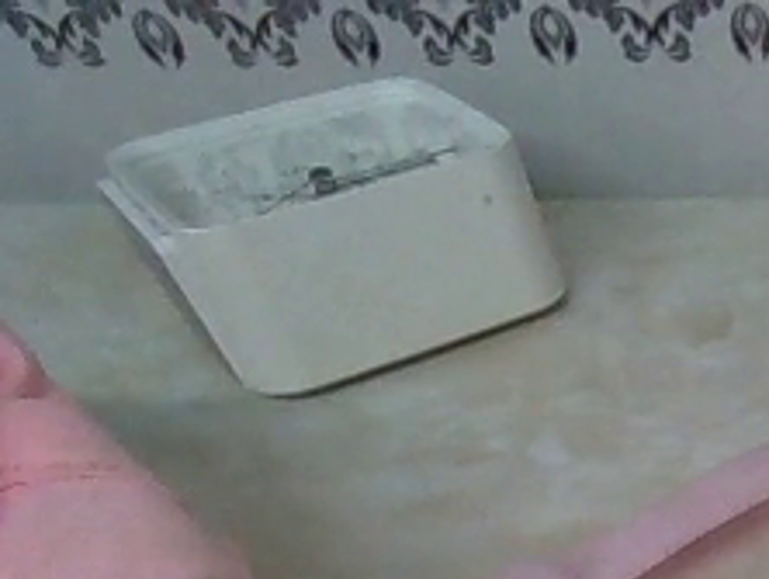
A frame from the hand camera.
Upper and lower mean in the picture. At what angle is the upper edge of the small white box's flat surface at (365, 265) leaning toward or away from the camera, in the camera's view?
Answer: Toward the camera by 1°
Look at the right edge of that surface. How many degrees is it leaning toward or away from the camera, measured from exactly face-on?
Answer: Away from the camera by 7°
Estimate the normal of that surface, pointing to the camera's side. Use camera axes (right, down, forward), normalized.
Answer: [0.13, 0.04, -0.99]
